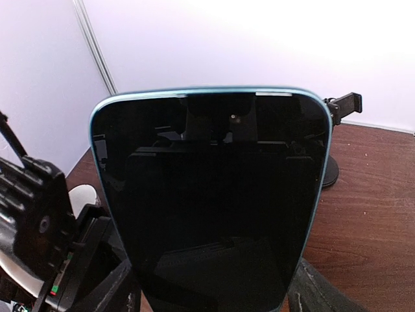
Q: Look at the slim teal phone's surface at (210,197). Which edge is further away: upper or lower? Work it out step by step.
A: Normal (right, down, forward): [-0.01, 0.38, -0.93]
Result: The lower edge.
